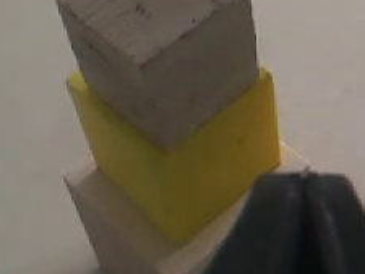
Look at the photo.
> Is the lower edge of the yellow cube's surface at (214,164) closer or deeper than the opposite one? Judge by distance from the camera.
Deeper.
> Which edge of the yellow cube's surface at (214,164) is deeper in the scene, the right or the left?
Right.
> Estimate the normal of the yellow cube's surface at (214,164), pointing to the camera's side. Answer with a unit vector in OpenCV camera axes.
(0.59, 0.57, -0.57)
